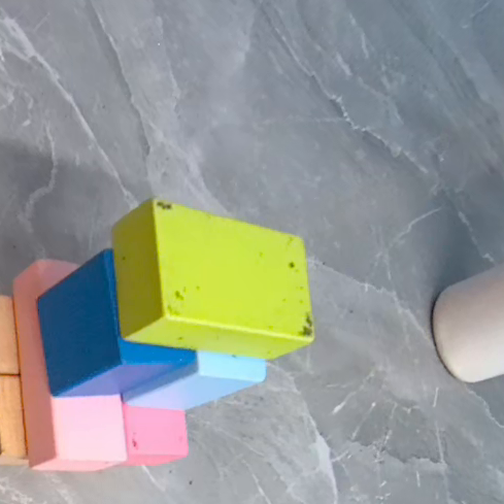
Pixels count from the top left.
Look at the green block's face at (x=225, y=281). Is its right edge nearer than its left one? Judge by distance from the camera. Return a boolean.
False
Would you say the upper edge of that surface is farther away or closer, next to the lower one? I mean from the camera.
Farther away.
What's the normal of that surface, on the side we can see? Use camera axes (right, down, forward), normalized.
[0.77, -0.38, -0.52]
